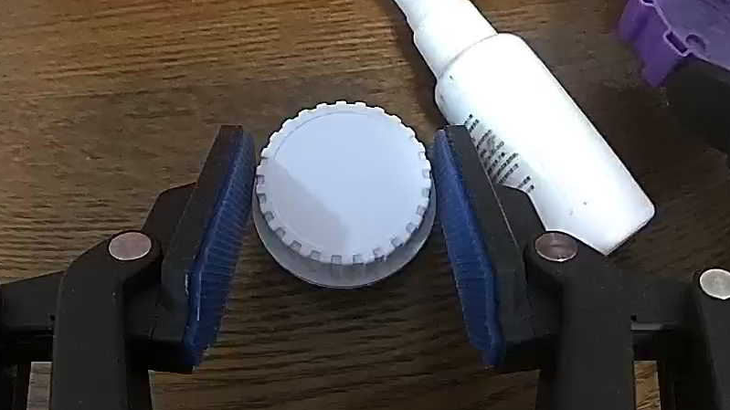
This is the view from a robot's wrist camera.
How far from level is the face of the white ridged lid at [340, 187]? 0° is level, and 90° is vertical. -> 6°
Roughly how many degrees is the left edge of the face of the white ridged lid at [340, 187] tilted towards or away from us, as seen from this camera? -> 1° towards
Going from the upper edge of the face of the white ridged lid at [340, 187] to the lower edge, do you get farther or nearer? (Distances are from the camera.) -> Nearer
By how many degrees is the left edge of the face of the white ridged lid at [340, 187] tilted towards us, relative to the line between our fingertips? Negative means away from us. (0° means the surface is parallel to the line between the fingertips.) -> 0
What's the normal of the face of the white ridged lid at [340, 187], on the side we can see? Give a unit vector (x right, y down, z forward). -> x=0.05, y=-0.29, z=-0.96
